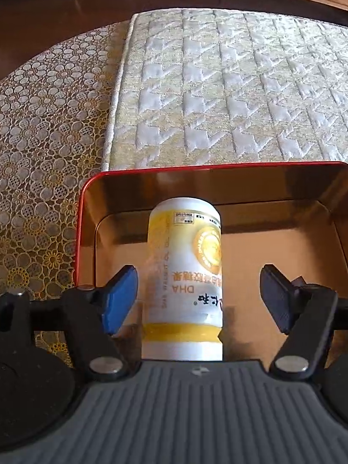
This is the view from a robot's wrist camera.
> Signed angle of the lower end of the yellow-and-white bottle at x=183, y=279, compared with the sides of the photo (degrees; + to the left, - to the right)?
4
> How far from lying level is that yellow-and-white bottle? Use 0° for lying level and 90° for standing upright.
1 degree.
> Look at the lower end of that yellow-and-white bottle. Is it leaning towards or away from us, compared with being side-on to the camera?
Towards us.
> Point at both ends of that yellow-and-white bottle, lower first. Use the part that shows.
x=178, y=360 and x=188, y=197
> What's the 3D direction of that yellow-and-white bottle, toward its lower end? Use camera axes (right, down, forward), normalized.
[-0.08, 0.91, -0.40]
